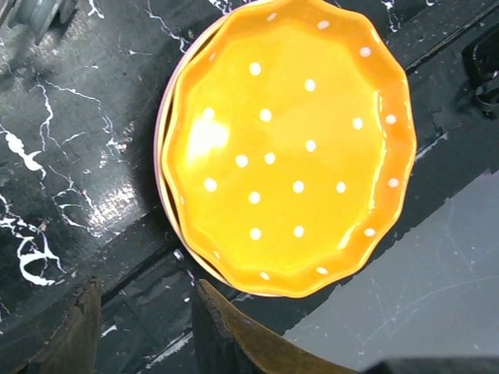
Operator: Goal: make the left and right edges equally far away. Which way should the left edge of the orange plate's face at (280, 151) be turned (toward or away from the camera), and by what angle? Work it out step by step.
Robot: Normal (right, down, forward): x=0.51, y=0.06, z=-0.86
Result: turn it away from the camera by 35°
